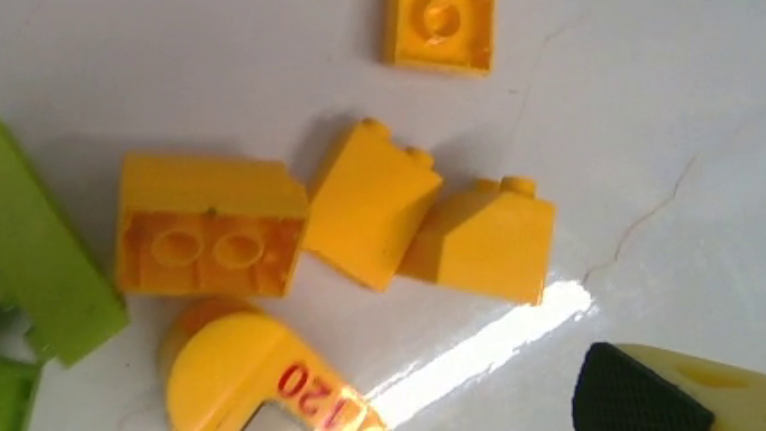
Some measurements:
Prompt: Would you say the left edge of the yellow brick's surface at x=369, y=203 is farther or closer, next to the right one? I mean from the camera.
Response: closer

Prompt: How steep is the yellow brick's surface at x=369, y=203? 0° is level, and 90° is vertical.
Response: 1 deg

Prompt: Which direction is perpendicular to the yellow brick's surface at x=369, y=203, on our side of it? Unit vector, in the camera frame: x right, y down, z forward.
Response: x=0.37, y=0.02, z=-0.93

